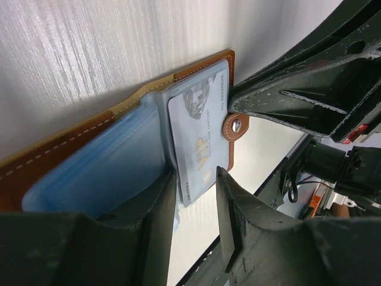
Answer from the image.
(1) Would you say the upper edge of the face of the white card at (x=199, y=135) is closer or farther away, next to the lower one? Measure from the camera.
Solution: Closer
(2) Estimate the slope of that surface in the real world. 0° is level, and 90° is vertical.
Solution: 1 deg
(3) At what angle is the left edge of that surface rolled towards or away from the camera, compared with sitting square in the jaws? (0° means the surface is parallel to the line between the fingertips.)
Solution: 51 deg towards
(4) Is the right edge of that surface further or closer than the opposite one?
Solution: Further
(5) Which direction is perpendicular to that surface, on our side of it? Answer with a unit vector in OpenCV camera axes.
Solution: [0.75, 0.33, -0.57]
